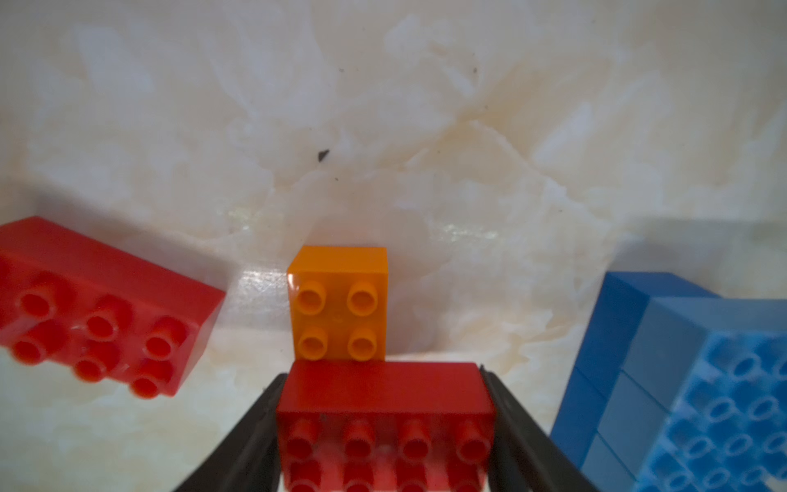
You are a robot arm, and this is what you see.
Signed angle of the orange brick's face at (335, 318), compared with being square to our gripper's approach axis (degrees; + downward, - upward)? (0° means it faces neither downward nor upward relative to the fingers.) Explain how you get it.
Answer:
Normal (right, down, forward): (0.10, 0.25, -0.96)
Fingers: (-0.02, -0.47, 0.88)
Result: -14
